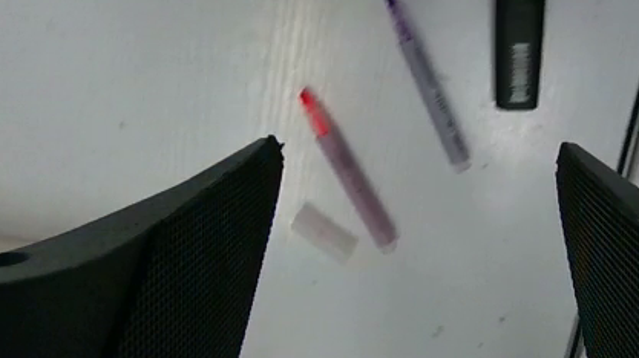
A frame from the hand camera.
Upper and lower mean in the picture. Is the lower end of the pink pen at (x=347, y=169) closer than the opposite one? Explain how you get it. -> Ends: lower (x=393, y=249); upper (x=302, y=90)
Axis, upper to lower (right, down, forward): x=0.48, y=0.81, z=0.32
Result: nope
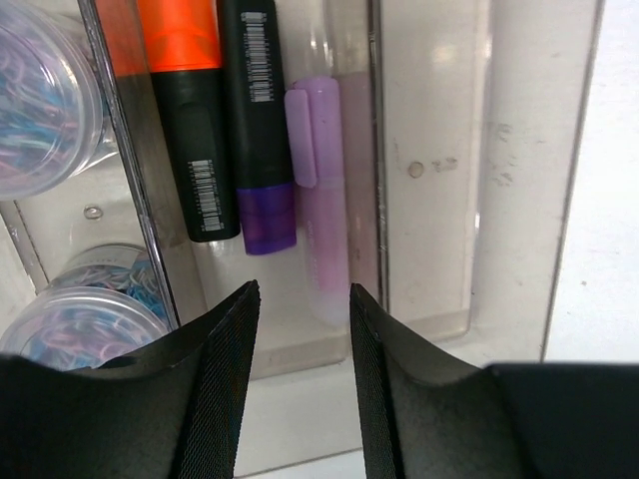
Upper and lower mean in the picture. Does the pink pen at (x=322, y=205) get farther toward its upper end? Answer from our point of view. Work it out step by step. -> Ends: upper (x=312, y=76); lower (x=331, y=326)
Axis, lower to upper (right, down, forward): x=-0.07, y=-0.90, z=-0.43
Result: nope
